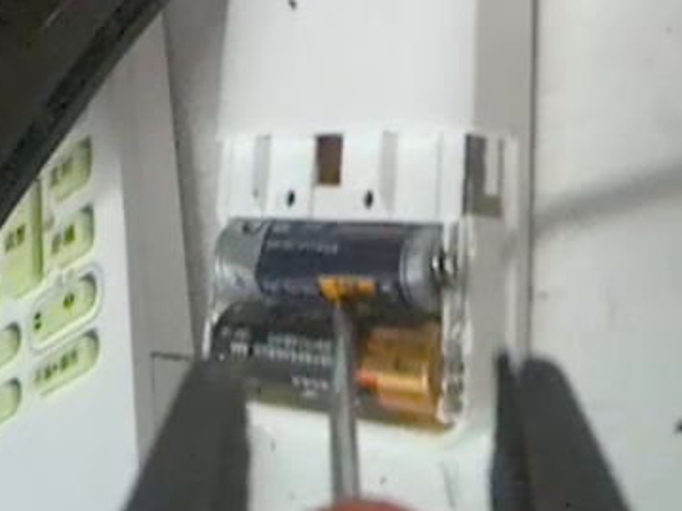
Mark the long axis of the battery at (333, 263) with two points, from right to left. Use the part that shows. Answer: (452, 272) and (214, 255)
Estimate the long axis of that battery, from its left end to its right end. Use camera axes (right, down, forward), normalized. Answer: (0.74, 0.05, -0.67)
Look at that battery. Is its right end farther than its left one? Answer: No.
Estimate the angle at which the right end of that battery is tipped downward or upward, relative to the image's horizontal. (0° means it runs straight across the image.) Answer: 4 degrees down.
